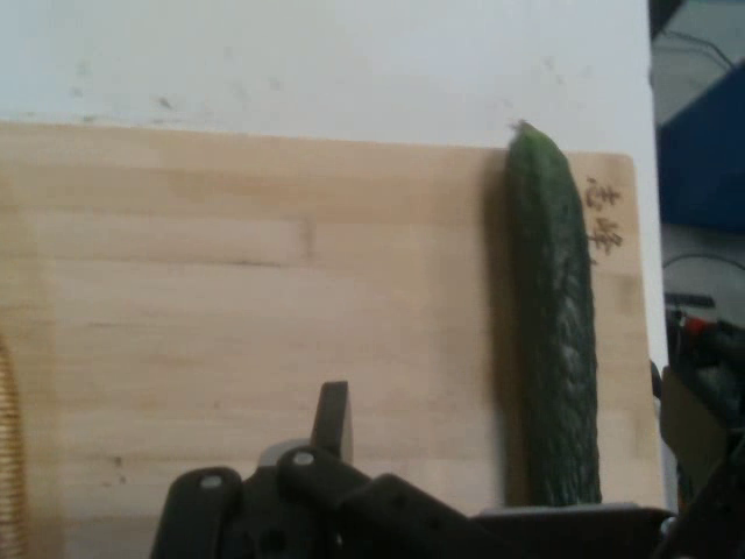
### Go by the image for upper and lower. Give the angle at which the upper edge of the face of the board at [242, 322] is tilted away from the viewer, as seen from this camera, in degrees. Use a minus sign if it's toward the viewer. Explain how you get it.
Normal (right, down, forward): (0.14, -0.23, -0.96)
Result: 10

